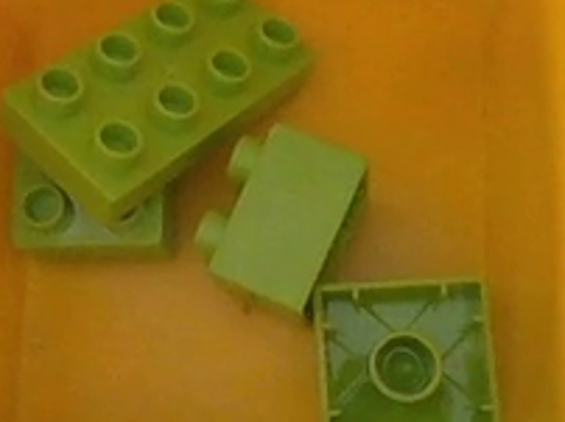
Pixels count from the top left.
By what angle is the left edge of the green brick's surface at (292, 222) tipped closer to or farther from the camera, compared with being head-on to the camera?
Farther from the camera by 2°
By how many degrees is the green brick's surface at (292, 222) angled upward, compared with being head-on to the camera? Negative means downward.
10
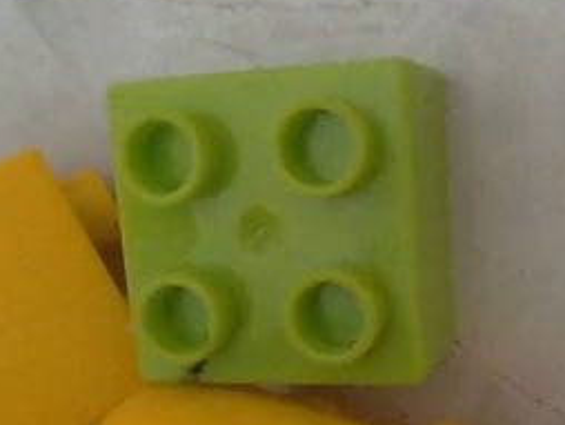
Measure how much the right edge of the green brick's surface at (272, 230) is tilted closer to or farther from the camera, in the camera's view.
Closer to the camera by 22°
